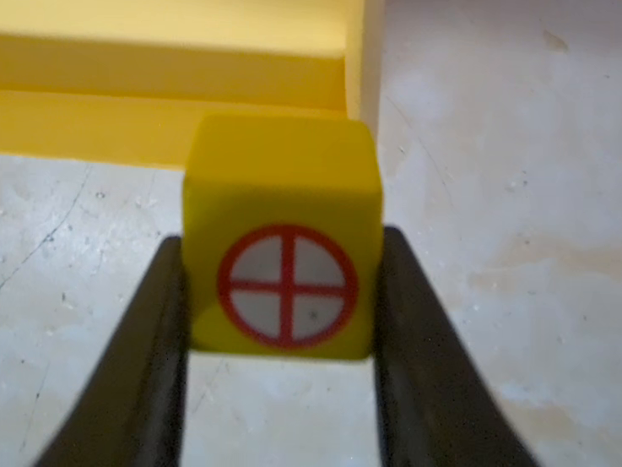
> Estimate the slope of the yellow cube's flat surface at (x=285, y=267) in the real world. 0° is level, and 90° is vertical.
7°.
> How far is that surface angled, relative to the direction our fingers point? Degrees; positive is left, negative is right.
4
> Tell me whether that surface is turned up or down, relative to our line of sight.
Down.
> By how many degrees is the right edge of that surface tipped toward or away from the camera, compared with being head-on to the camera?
2° toward.
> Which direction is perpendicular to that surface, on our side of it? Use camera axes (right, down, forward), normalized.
[0.01, 0.54, -0.84]
